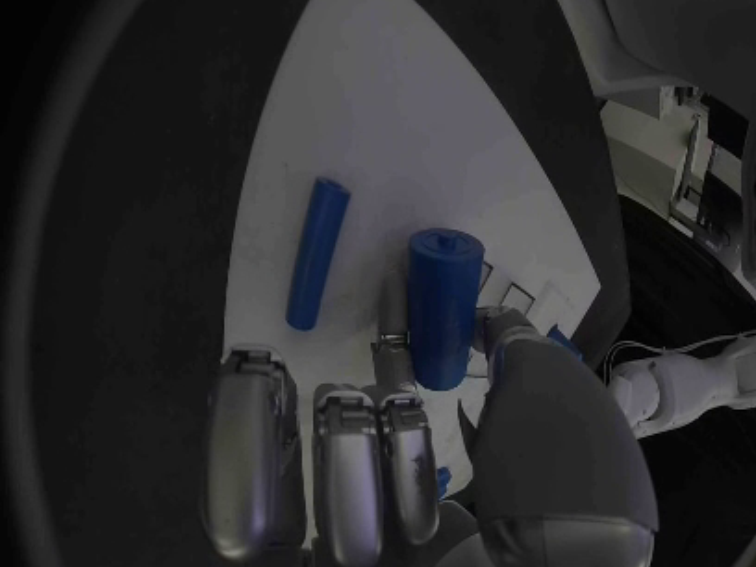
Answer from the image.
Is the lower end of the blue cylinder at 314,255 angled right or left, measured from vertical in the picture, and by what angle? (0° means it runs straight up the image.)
left by 14 degrees
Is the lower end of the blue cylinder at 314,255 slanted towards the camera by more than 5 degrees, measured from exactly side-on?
nope
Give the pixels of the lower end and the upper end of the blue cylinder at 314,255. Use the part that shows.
299,329 and 335,182
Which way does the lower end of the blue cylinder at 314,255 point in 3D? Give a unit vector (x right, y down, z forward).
(-0.36, 0.88, 0.30)
